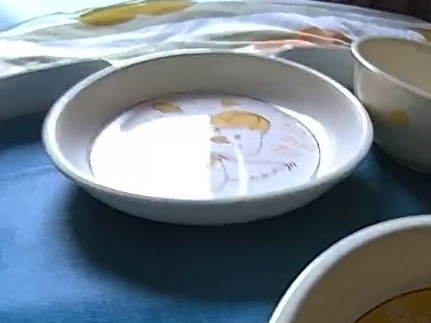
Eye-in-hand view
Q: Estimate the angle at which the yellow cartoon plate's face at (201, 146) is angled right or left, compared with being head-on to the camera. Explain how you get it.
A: Normal (right, down, forward): [0.04, -0.82, -0.57]
Result: right by 2°
